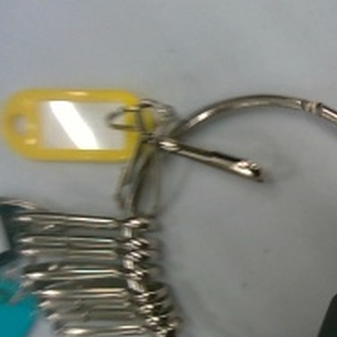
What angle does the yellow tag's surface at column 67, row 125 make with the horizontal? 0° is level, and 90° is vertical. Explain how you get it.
Normal (right, down, forward): x=-0.52, y=-0.03, z=-0.85
Up: x=-0.51, y=-0.02, z=-0.86
Result: 1°.

